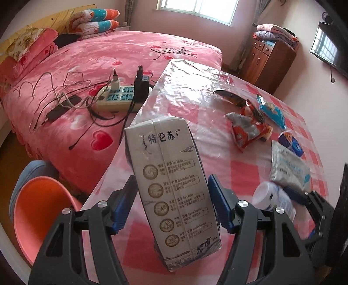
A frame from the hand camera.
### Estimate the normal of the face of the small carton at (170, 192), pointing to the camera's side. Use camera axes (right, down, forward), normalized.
(0.30, -0.27, -0.92)

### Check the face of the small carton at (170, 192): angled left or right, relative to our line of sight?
right

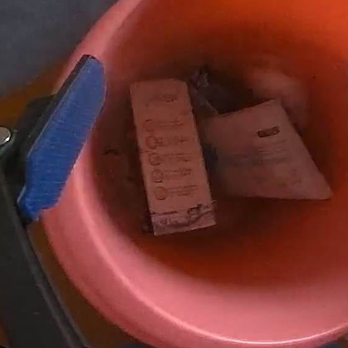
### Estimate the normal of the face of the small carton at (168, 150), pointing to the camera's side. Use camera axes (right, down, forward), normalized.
(0.18, 0.11, -0.98)

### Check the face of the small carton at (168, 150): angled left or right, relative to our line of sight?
right

